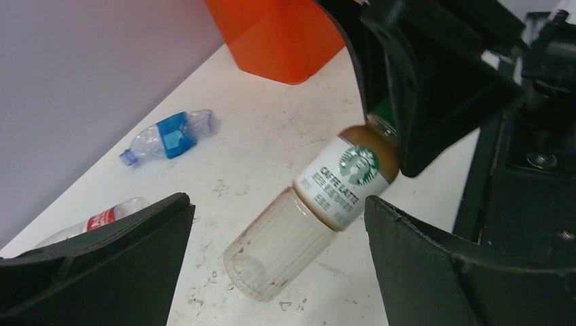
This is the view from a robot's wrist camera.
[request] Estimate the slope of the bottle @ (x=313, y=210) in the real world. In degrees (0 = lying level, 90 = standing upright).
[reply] 24°
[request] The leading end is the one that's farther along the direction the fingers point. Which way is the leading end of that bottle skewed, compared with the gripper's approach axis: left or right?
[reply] right
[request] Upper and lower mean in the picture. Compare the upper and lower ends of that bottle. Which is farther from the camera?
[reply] the lower end
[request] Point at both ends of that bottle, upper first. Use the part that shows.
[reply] (x=386, y=135) and (x=236, y=287)
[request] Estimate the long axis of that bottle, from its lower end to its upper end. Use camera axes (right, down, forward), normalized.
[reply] x=0.67, y=-0.72, z=-0.16
